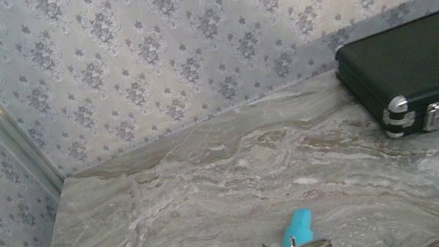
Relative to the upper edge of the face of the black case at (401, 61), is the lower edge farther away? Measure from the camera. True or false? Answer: false
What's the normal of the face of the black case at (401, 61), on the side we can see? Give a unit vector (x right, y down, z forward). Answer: (-0.29, -0.79, -0.54)
